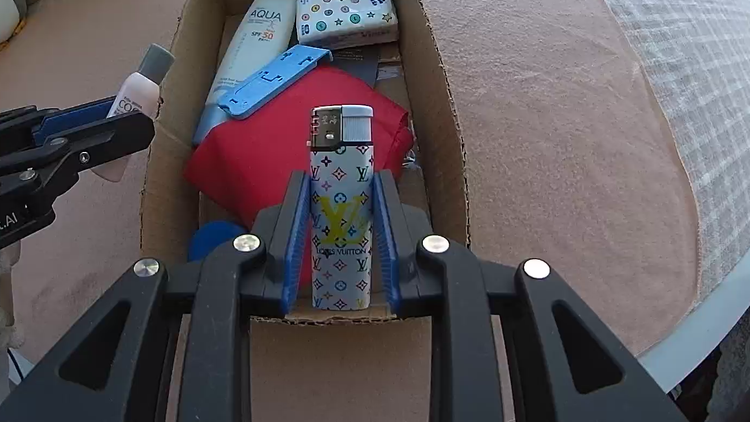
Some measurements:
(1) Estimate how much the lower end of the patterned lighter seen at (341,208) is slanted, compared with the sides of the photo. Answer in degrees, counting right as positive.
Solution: 2
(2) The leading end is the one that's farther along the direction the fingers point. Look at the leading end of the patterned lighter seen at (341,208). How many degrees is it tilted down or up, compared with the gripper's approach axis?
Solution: 69° up
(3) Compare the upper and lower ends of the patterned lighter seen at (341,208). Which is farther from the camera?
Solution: lower
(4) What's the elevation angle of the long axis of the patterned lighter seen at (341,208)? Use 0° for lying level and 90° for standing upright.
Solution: 25°
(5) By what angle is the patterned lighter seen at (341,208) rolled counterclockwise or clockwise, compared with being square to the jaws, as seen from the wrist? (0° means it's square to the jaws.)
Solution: 2° counterclockwise
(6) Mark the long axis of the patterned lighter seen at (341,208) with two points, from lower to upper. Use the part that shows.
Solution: (344,310) and (337,105)
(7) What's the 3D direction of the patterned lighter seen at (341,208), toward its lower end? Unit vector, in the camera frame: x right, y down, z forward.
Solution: [0.02, 0.97, 0.24]
